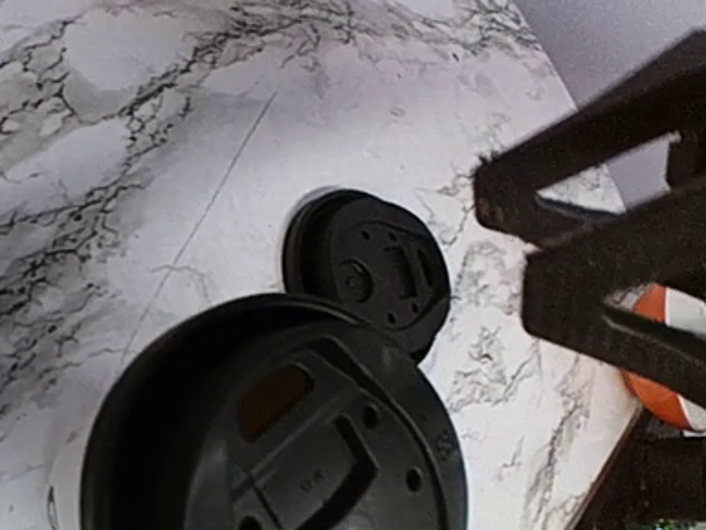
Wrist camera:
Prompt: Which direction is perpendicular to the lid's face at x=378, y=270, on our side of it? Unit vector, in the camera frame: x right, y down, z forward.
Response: [0.63, -0.29, -0.72]

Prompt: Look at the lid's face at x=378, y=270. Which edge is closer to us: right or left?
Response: left

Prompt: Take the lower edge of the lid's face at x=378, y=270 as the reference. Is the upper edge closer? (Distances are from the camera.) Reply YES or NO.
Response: NO

